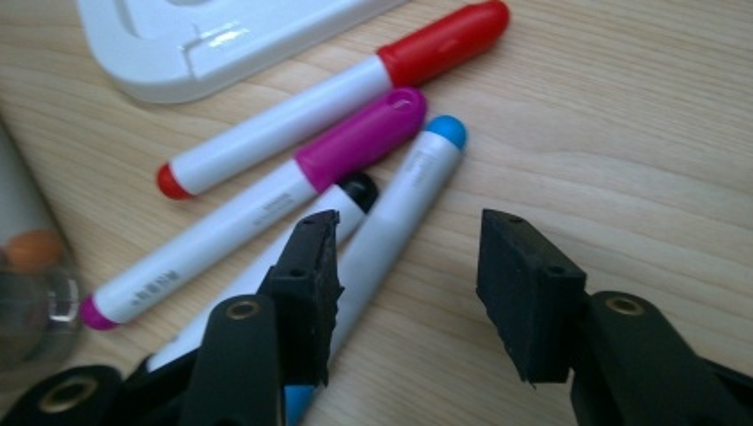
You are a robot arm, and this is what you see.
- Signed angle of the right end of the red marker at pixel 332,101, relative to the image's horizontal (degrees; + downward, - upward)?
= -27
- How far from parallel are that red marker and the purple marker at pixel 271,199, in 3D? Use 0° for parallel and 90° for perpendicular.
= 8 degrees
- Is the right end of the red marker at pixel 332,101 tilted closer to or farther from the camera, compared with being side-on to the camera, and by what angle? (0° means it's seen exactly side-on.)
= 3 degrees closer to the camera
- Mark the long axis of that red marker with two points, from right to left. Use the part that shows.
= 508,11 and 161,189
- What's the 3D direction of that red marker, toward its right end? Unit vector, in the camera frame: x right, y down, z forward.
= x=0.90, y=-0.44, z=-0.07
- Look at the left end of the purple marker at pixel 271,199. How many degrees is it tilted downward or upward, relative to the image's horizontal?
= 33 degrees downward
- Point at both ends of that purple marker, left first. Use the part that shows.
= 85,321 and 424,99
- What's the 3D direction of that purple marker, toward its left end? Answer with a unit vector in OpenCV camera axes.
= x=-0.84, y=0.55, z=0.01
